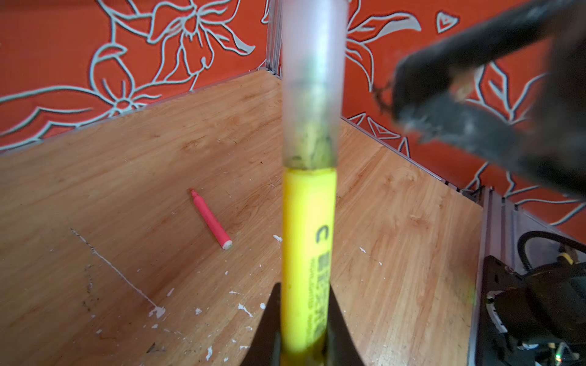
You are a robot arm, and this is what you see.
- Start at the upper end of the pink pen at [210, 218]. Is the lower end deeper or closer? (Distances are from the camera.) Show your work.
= Ends: lower [229, 248]; upper [190, 188]
Axis, upper to lower (right, down, forward): (0.65, 0.65, -0.39)
Result: closer
